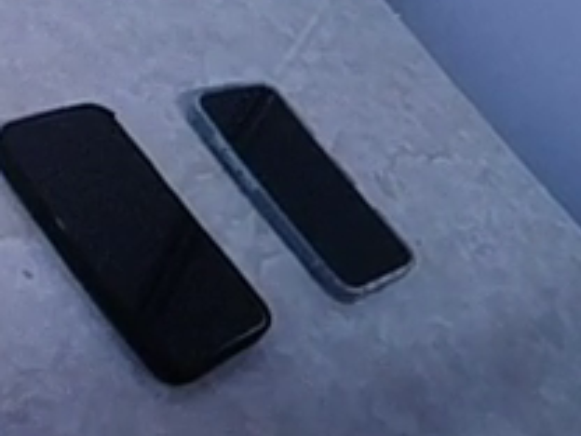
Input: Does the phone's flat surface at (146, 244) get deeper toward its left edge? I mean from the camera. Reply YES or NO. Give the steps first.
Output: Normal (right, down, forward): [0.46, -0.67, -0.58]
Result: NO
